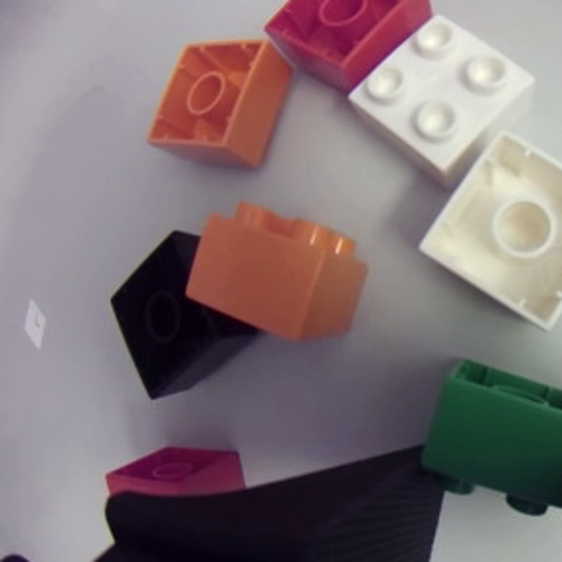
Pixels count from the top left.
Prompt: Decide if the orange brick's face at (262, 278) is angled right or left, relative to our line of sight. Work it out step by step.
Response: Normal (right, down, forward): (-0.45, -0.07, -0.89)
Result: left

